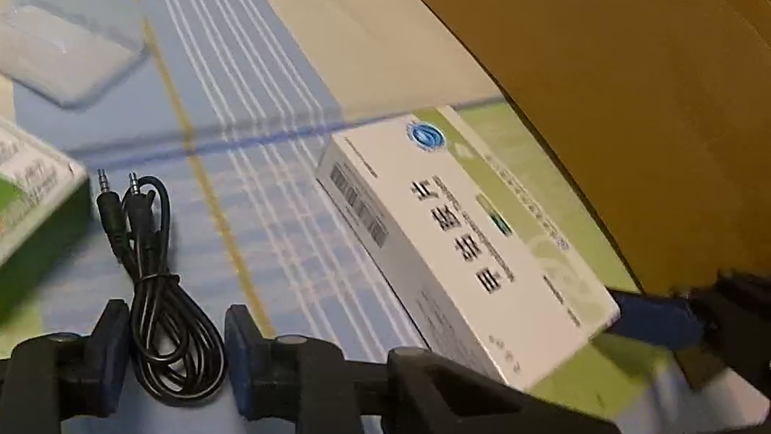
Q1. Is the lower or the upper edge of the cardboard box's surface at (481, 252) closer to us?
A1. Lower

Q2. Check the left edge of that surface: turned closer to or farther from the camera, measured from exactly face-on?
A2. Closer

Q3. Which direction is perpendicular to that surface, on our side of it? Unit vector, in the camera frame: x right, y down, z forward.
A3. [0.30, -0.62, -0.72]

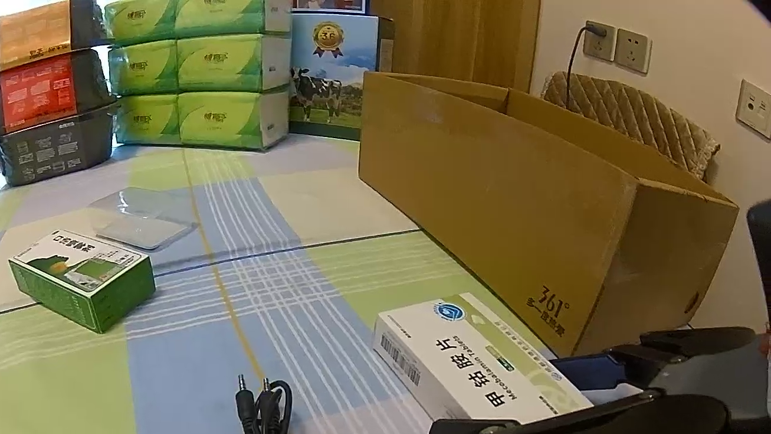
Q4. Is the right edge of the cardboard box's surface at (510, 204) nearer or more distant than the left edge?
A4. Nearer

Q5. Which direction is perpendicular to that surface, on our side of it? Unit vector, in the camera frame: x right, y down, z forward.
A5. [-0.88, 0.12, -0.45]

